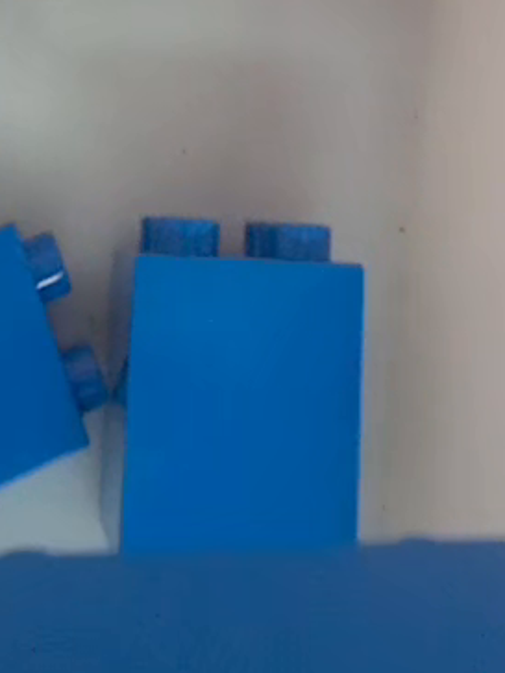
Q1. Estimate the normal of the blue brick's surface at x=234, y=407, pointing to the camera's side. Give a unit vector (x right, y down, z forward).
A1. (0.18, 0.07, -0.98)

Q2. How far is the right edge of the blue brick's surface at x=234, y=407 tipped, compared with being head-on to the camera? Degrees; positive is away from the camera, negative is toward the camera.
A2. 10

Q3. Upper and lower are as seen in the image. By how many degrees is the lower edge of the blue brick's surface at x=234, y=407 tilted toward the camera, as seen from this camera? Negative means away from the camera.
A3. -7

